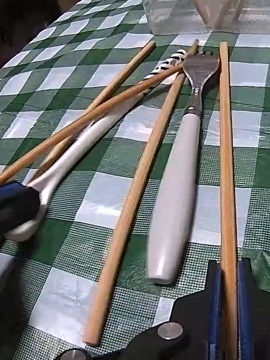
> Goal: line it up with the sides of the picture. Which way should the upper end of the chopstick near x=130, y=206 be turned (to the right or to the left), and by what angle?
Turn it 19° left
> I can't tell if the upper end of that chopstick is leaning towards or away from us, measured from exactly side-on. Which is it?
Away
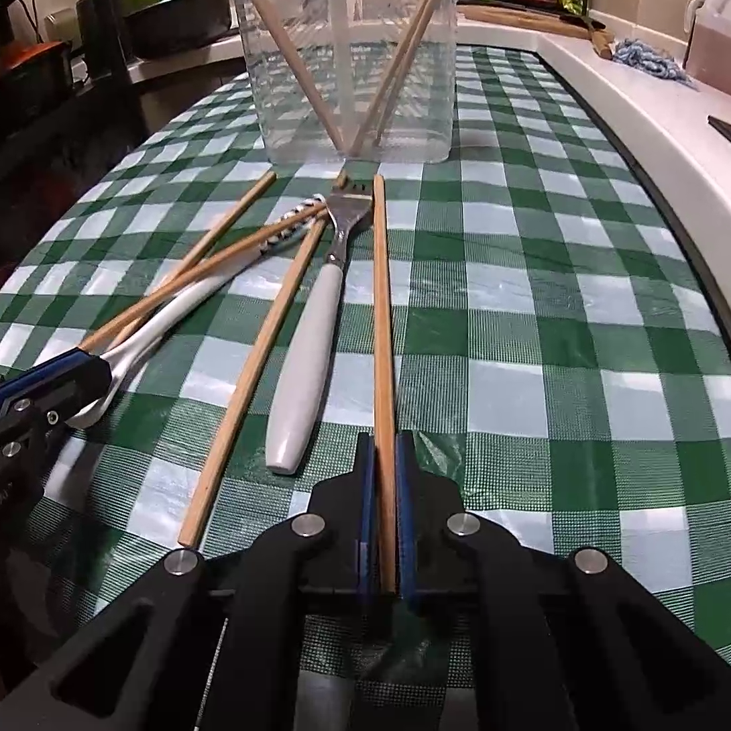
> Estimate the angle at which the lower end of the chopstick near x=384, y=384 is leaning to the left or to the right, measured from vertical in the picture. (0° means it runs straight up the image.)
2° right
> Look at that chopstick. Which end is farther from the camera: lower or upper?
Upper
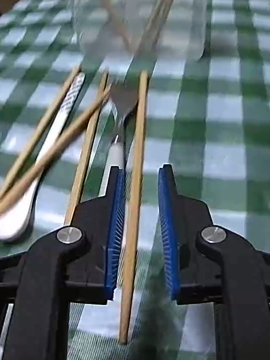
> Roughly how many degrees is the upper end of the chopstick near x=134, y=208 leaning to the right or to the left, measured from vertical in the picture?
5° right
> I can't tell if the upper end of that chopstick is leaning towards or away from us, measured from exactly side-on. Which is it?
Away
